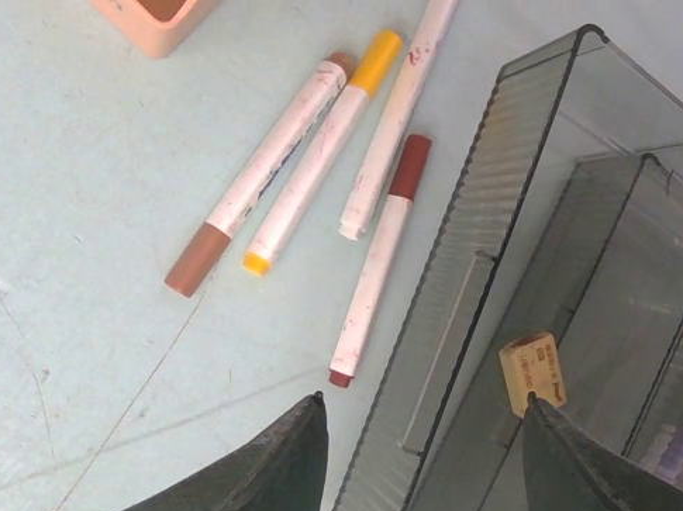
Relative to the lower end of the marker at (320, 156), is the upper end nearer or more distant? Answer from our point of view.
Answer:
More distant
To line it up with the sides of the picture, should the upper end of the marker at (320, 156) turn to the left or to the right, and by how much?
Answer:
Turn it 31° left
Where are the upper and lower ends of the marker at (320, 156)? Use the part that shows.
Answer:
(396, 33) and (250, 271)
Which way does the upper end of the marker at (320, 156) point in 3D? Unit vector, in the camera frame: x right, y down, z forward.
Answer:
x=0.51, y=-0.85, z=0.13
